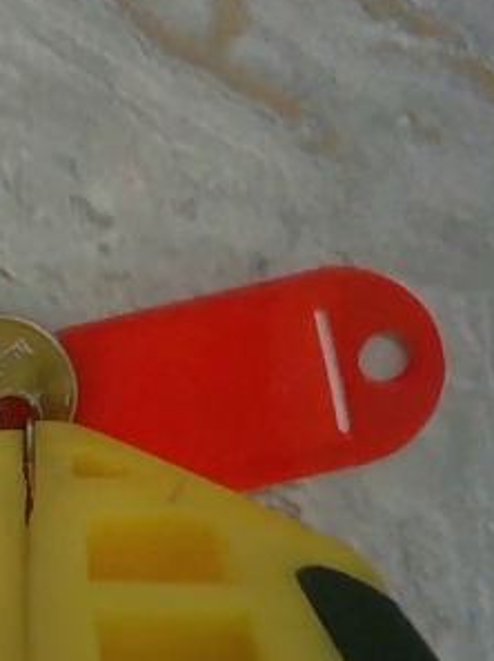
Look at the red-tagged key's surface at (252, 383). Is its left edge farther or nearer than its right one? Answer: nearer
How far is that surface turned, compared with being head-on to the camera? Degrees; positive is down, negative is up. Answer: 17
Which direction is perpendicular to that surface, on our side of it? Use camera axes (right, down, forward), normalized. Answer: [0.21, 0.24, -0.95]
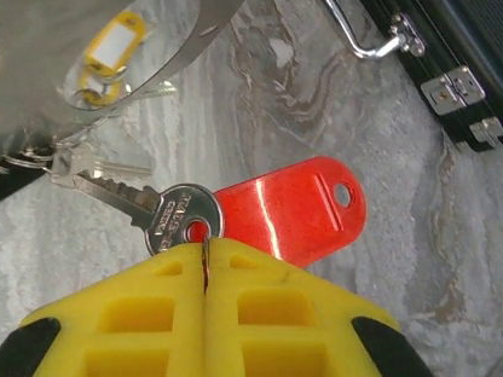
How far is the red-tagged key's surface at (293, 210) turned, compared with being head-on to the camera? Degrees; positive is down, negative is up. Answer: -9
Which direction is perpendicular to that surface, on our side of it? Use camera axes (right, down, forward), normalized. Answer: [0.45, -0.17, -0.88]
